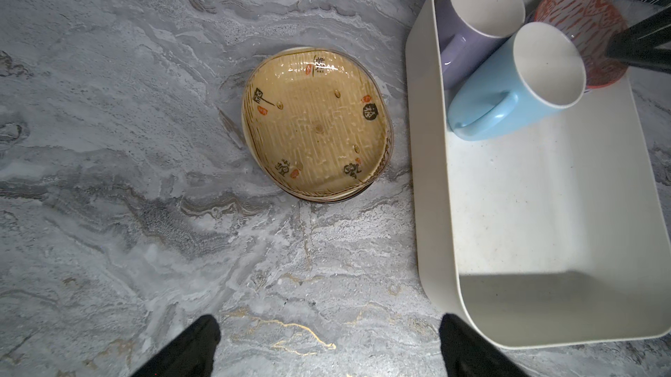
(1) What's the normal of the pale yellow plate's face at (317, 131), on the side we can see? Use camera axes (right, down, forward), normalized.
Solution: x=0.28, y=-0.19, z=-0.94
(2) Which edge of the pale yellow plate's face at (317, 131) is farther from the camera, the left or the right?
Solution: right
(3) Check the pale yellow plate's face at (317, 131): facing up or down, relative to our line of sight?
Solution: up
